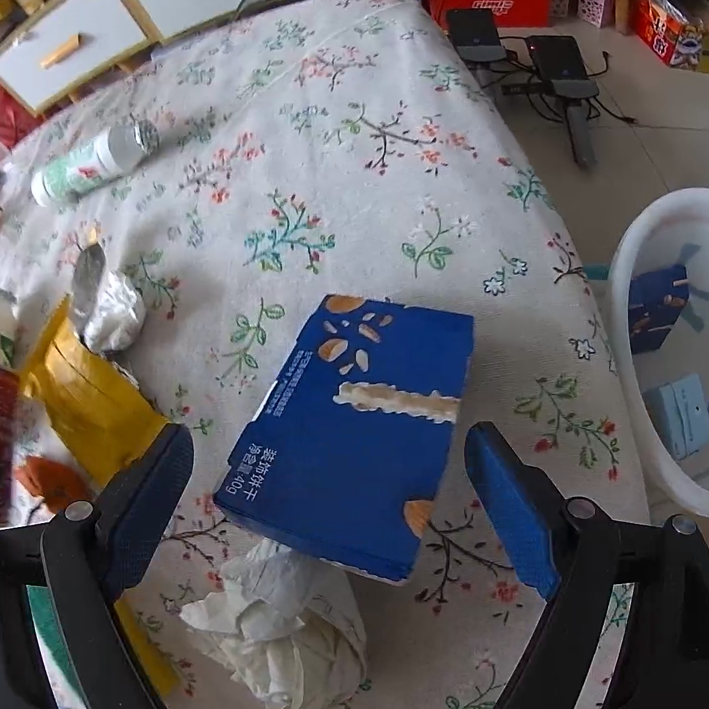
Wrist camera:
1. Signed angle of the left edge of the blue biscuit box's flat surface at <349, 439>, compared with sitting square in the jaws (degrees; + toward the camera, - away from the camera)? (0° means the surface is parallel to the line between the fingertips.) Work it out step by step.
Normal (right, down, forward): [-0.10, -0.61, -0.78]
Line between the fingertips: [1.00, 0.00, 0.06]
Result: -9
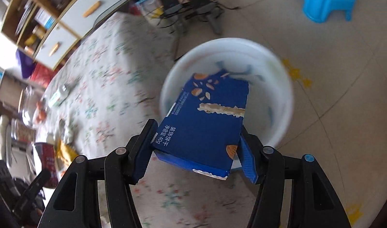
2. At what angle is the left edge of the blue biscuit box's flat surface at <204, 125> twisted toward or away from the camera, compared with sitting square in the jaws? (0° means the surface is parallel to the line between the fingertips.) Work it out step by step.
Normal (right, down, forward): [-0.04, -0.60, -0.80]
Line between the fingertips: [1.00, 0.00, 0.00]
Result: Away by 2 deg.
